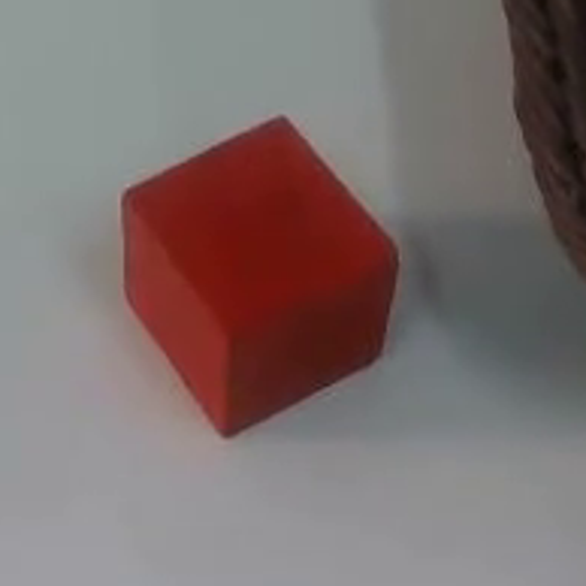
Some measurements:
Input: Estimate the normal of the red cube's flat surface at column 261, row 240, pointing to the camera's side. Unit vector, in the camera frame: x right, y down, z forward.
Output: (0.07, -0.54, -0.84)
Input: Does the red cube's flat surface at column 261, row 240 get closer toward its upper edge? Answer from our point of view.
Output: no
